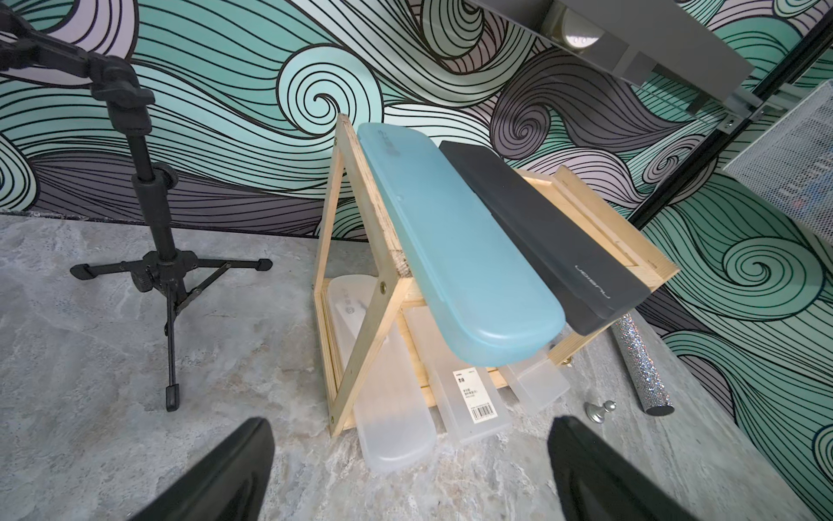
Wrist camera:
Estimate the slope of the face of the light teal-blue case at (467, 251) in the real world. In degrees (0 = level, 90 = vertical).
3°
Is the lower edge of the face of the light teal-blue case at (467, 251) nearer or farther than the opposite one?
Nearer
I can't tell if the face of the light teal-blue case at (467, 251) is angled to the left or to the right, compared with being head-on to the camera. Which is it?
To the right
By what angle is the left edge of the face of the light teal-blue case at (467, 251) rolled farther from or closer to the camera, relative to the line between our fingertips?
17° closer to the camera
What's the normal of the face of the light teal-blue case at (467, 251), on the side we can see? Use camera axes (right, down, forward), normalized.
[0.30, -0.70, -0.65]
